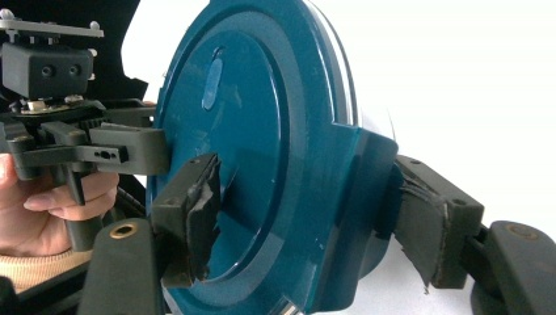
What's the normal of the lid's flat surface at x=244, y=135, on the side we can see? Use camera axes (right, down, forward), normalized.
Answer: x=-0.73, y=-0.08, z=-0.68
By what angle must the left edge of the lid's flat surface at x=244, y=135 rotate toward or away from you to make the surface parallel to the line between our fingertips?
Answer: turn it toward me by 47 degrees
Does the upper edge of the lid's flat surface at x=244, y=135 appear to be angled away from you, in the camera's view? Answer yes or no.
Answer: yes
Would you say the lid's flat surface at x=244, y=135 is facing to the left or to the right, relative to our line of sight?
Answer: to the left
